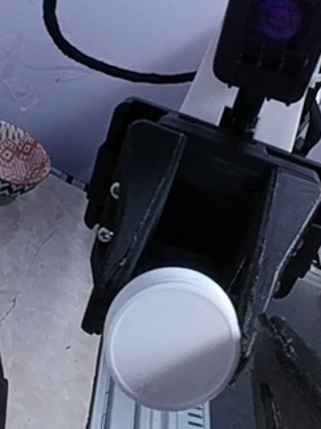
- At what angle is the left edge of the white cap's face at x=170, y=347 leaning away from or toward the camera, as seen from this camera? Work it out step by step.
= Normal (right, down, forward): [-0.08, -0.07, -0.99]
Result: away from the camera by 3 deg
